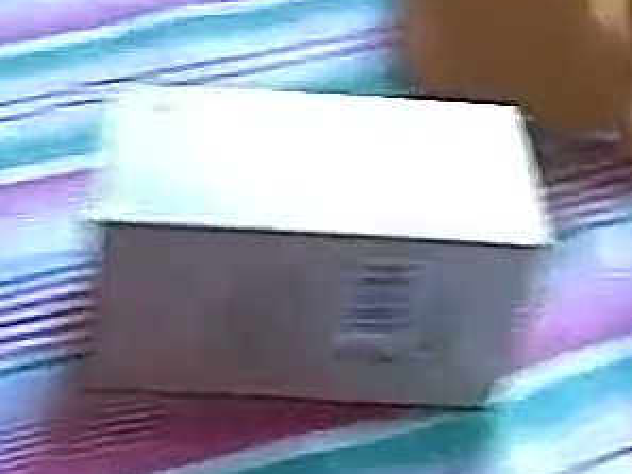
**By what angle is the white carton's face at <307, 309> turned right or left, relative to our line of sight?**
right by 2 degrees

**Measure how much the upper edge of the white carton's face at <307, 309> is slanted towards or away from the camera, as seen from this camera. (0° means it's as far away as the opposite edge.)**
towards by 39 degrees

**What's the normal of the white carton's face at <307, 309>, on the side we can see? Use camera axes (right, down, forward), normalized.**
[0.03, 0.59, -0.81]

